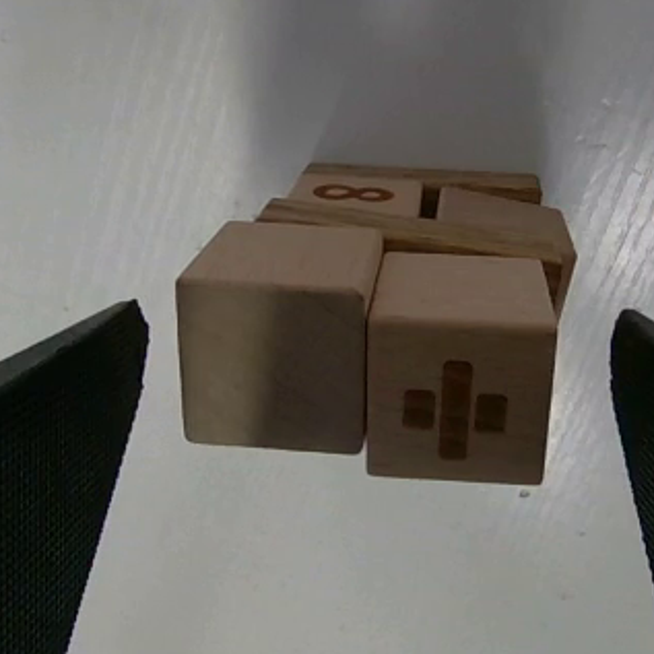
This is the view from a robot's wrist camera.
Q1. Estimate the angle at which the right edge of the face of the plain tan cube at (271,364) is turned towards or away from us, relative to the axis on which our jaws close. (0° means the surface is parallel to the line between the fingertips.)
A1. 2 degrees towards.

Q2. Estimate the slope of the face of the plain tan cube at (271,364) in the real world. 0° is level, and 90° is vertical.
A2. 2 degrees.

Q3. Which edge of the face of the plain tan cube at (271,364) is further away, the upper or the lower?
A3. Lower.

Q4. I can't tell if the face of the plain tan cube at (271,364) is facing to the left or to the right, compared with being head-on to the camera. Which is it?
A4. Left.

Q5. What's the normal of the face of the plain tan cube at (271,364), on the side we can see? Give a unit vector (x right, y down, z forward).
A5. x=-0.13, y=0.42, z=-0.90

